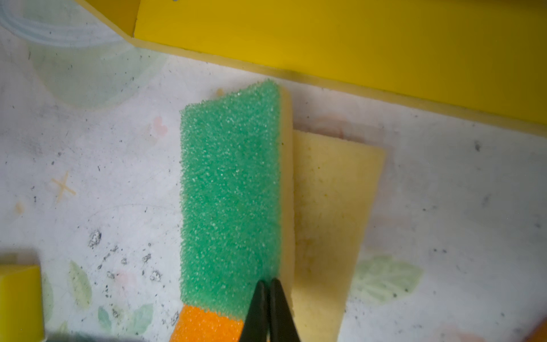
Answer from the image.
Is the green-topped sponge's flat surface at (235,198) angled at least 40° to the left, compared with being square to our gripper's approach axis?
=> no
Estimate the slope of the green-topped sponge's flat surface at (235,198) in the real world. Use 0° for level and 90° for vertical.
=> 11°
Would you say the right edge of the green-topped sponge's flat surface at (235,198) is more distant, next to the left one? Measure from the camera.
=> no
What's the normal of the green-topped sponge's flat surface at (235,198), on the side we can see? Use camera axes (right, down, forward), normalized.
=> [-0.37, -0.09, -0.92]
